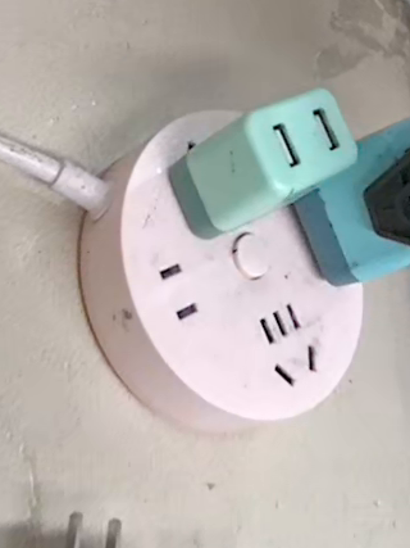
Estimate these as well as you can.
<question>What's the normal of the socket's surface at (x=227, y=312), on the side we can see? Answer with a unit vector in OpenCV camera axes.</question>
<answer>(0.55, -0.25, -0.80)</answer>
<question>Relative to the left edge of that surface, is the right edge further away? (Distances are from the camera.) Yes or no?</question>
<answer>Yes</answer>
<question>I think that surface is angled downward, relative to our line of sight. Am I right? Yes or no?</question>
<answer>No</answer>
